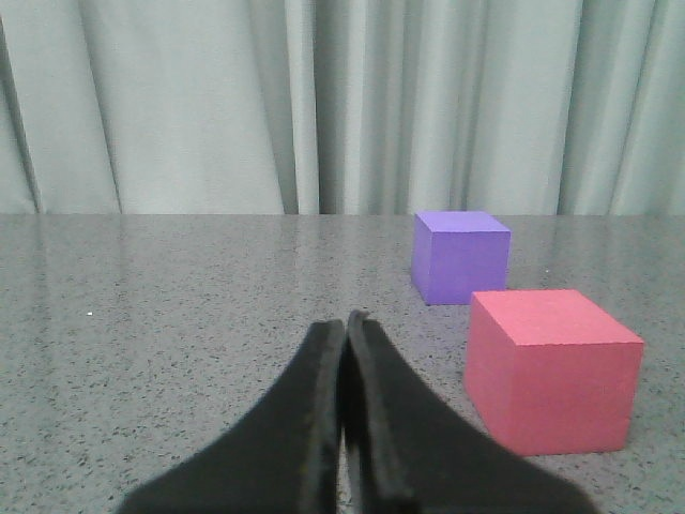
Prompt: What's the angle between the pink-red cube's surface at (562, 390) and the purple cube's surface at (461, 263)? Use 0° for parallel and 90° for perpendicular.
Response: 1°

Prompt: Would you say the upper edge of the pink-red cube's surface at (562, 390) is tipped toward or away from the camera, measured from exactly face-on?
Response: Toward the camera

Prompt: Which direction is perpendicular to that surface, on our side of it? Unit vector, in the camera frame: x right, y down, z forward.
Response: (0.07, 0.34, -0.94)

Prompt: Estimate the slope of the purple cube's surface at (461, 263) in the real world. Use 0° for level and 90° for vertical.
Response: 90°

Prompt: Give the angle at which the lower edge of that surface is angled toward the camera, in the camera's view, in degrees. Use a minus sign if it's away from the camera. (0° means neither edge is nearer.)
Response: -21

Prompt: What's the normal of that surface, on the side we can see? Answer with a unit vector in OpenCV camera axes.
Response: (0.06, 0.33, -0.94)

